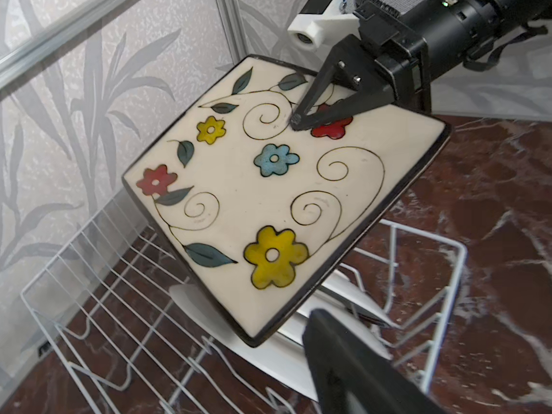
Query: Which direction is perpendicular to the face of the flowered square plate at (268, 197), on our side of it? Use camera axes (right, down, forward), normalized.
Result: (-0.19, -0.47, -0.86)
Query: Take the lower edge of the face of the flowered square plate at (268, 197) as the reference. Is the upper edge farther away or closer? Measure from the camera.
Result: Farther away
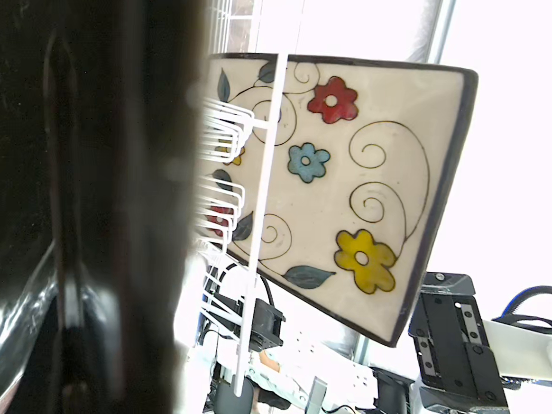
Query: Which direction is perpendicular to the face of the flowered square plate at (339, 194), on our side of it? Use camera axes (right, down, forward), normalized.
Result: (-0.49, 0.25, -0.84)
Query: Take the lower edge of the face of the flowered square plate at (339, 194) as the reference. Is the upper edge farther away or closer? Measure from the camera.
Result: Closer
